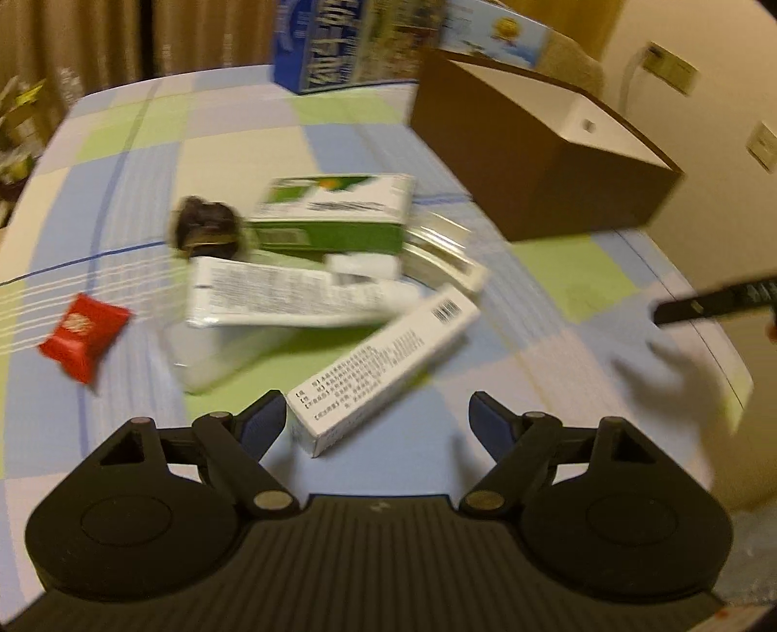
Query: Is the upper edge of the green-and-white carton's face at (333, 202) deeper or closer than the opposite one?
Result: deeper
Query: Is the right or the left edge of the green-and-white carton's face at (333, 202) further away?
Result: left
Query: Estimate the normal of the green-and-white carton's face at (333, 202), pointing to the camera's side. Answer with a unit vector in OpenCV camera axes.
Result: x=-0.10, y=-0.56, z=-0.82
